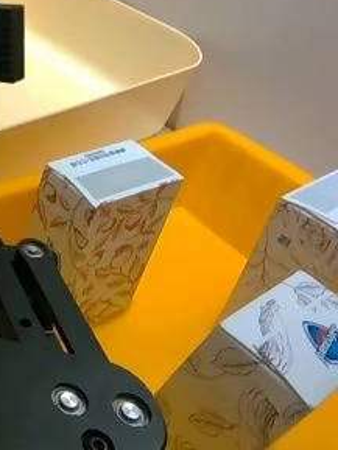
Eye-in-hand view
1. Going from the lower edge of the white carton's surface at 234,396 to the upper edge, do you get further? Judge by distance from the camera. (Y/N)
N
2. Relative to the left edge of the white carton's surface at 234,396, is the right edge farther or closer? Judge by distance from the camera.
closer
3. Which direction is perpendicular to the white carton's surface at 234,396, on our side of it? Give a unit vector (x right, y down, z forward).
(-0.54, 0.33, -0.78)
